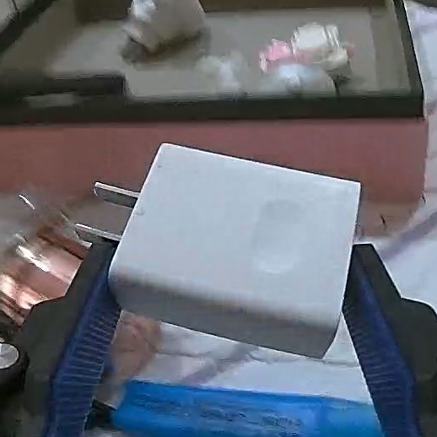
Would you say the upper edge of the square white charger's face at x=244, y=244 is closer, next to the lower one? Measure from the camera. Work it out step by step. Normal (right, down, forward): [0.01, -0.47, -0.88]
Result: No.
